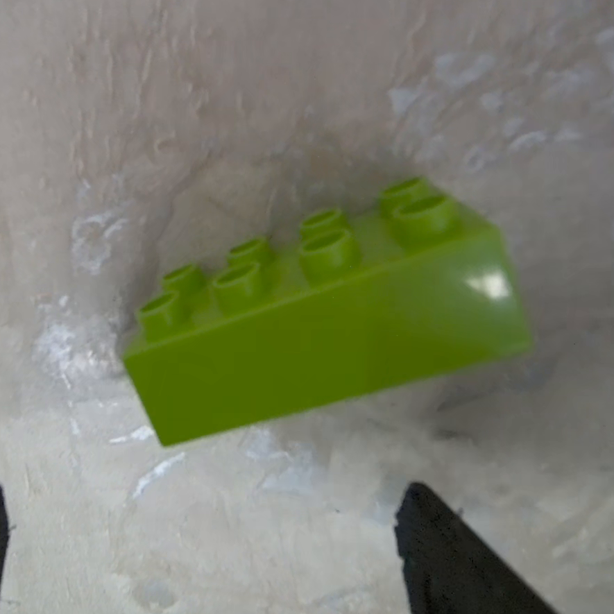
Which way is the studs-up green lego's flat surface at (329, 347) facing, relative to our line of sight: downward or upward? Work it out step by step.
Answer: Normal (right, down, forward): [0.01, 0.41, -0.91]
Result: Down
